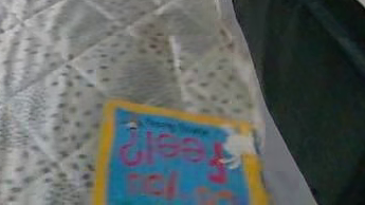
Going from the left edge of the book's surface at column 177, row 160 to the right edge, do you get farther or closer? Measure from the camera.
farther
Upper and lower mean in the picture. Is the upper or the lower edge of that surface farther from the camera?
the upper edge
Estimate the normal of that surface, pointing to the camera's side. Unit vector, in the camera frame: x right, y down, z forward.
(0.19, -0.61, -0.77)
